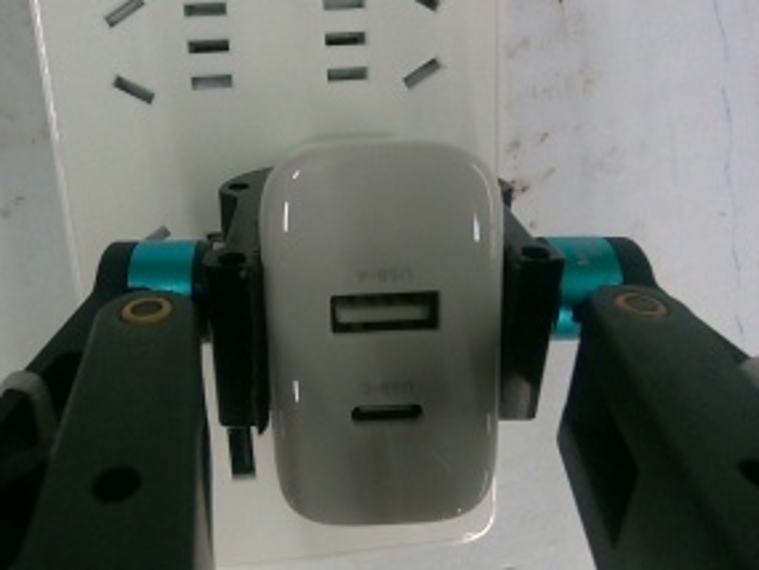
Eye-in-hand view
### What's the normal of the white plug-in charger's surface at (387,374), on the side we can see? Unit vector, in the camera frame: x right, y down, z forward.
(0.10, 0.29, -0.95)

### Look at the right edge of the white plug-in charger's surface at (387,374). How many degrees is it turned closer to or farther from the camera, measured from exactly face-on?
Farther by 7 deg

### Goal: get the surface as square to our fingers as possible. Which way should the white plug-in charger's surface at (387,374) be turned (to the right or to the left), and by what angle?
Turn it right by 1 deg

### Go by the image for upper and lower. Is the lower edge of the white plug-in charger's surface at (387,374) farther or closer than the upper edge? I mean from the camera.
Farther

